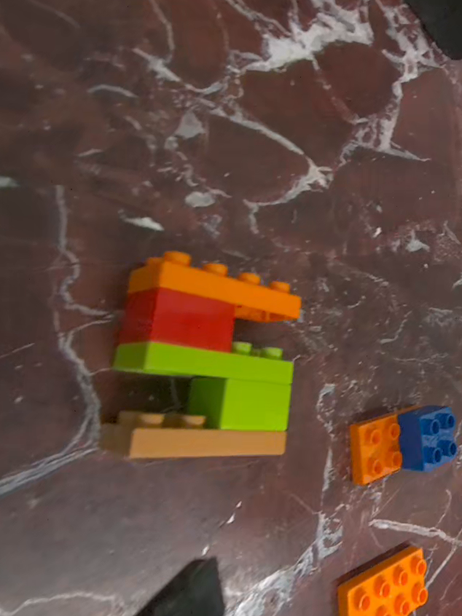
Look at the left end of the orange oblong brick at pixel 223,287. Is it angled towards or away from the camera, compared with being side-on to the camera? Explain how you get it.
Ends: left 135,259; right 301,311
Axis, right to left (right, down, forward): [-0.85, -0.24, -0.47]
Result: towards the camera
